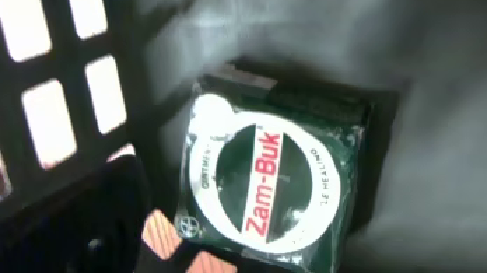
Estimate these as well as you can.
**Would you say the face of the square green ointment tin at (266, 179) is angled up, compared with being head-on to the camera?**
No

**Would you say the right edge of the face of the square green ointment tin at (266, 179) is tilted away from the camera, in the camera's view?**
No

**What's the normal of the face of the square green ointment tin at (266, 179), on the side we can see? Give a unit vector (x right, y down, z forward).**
(-0.36, 0.43, -0.83)

